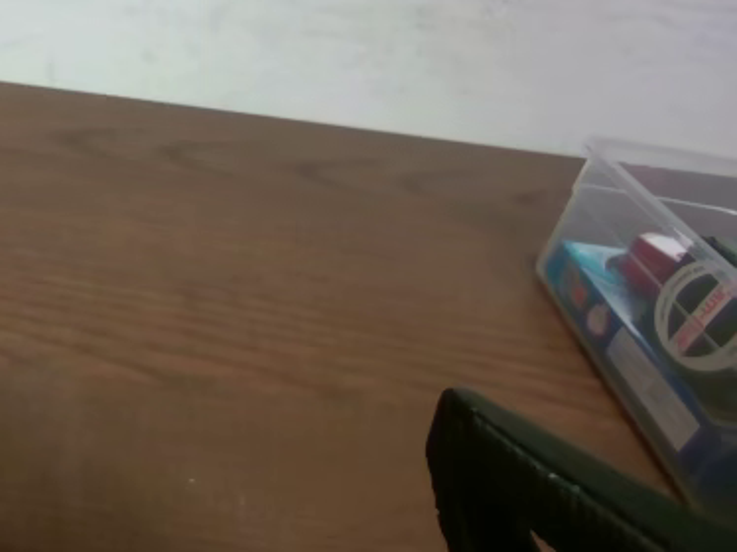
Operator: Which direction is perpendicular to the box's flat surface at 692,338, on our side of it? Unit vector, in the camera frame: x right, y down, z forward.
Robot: [-0.91, -0.17, -0.37]
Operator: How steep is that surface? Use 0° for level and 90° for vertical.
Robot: 88°
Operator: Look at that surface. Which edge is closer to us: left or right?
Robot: right
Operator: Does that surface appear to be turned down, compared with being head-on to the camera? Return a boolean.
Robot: false
